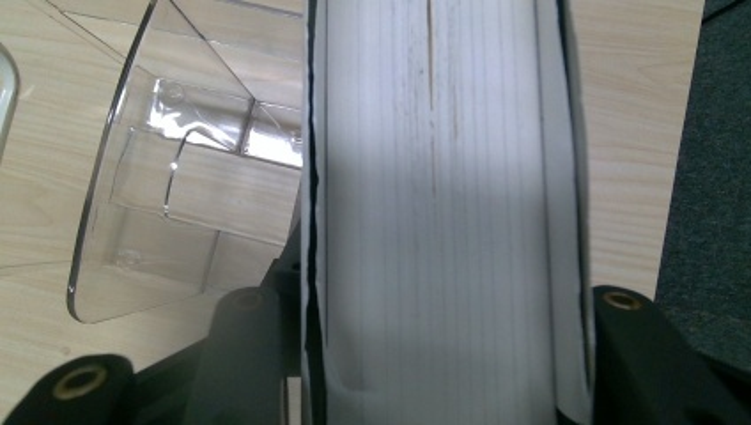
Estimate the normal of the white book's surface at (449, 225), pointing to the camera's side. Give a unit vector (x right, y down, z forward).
x=-0.03, y=-0.05, z=-1.00
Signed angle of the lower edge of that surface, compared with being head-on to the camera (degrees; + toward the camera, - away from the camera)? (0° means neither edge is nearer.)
1
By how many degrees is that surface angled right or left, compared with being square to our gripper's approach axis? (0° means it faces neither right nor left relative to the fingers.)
Left by 3°.
